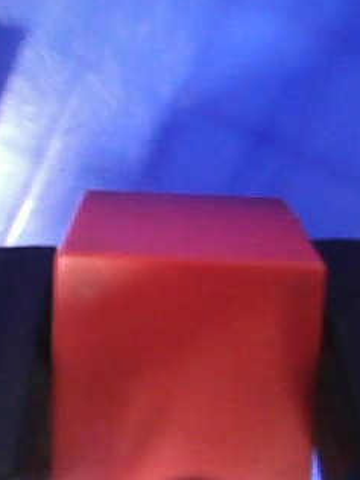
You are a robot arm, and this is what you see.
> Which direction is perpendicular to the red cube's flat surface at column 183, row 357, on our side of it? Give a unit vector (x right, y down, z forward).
x=0.02, y=0.39, z=-0.92
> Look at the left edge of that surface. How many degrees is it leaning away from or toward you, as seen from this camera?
toward by 1 degree
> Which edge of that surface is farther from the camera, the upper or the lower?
lower
